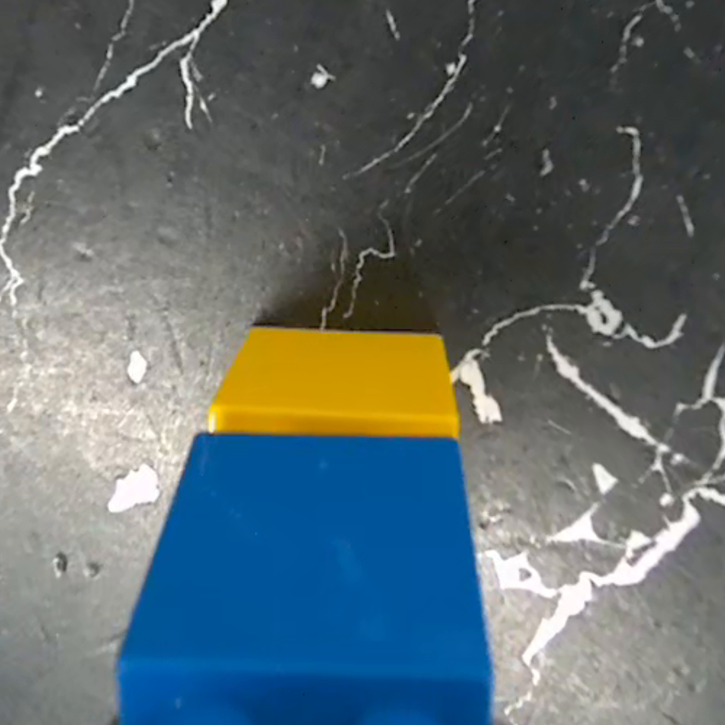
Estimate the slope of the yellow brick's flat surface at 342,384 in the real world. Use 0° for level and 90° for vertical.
86°
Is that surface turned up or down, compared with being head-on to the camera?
Up
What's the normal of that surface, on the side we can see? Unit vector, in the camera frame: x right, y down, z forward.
[0.02, -0.93, -0.36]
